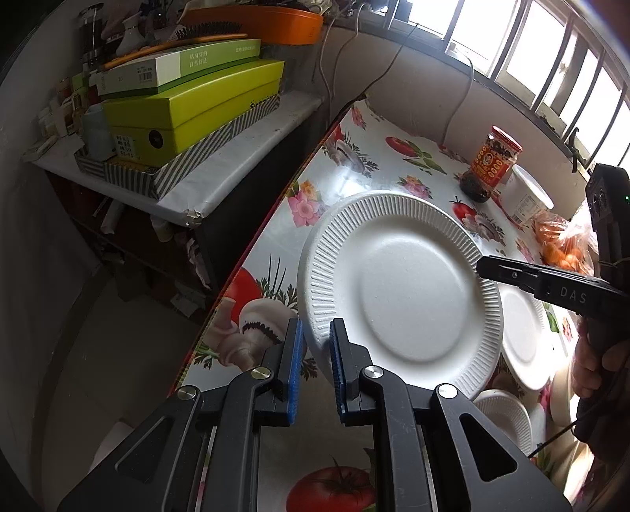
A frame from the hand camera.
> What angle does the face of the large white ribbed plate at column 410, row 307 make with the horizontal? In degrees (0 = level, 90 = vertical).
9 degrees
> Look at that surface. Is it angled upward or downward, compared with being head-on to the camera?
upward
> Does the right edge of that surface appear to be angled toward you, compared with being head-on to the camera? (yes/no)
no
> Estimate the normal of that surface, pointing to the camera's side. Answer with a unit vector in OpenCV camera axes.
(0.21, -0.44, -0.87)
